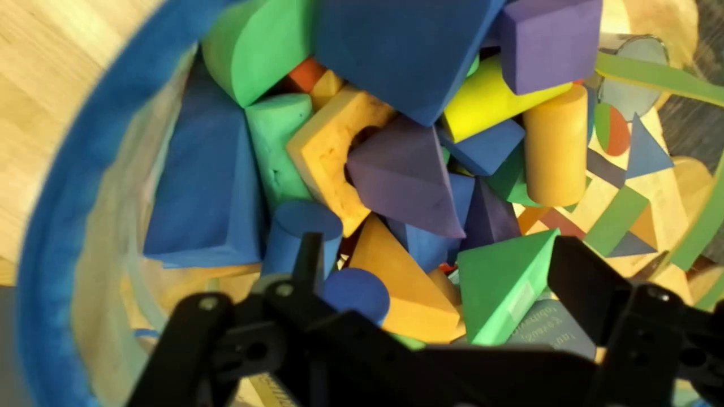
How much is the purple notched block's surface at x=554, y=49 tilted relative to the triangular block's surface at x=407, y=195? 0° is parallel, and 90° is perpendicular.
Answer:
50°
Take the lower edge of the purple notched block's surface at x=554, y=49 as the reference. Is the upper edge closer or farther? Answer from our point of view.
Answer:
closer
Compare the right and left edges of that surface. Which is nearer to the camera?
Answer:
the left edge
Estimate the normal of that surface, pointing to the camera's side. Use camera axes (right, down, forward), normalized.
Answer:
[0.10, 0.67, -0.73]
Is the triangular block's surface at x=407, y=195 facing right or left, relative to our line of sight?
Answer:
left
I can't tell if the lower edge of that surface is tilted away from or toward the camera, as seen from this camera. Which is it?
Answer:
away from the camera
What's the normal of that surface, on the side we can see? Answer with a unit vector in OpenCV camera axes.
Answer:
[-0.70, 0.53, -0.48]
